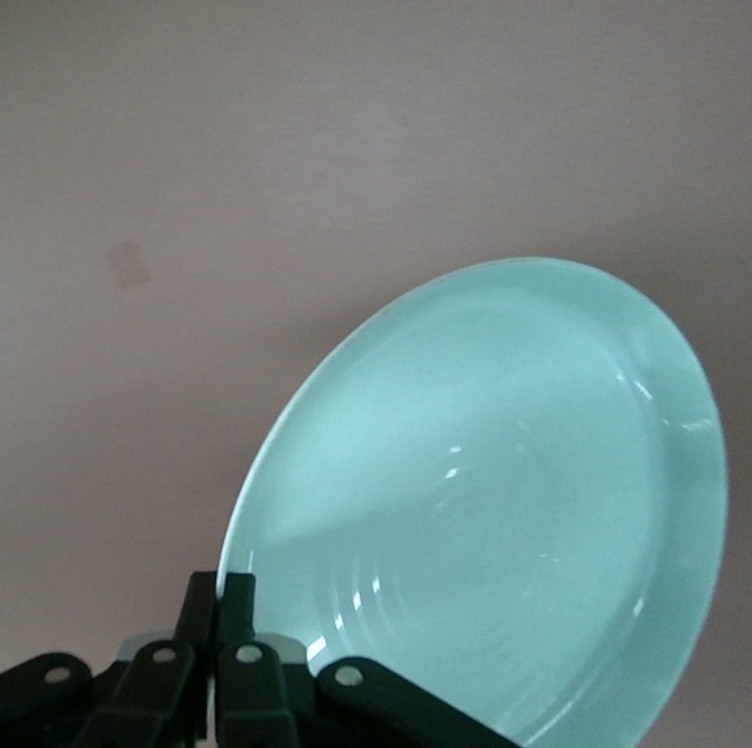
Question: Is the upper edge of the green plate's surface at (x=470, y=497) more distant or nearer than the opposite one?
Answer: Nearer.

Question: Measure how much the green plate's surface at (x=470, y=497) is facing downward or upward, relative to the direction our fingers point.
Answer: 9° downward.

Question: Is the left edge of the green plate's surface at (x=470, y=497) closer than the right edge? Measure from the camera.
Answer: Yes.

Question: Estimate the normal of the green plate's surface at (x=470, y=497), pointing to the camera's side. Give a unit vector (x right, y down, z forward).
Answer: x=0.47, y=0.21, z=-0.86

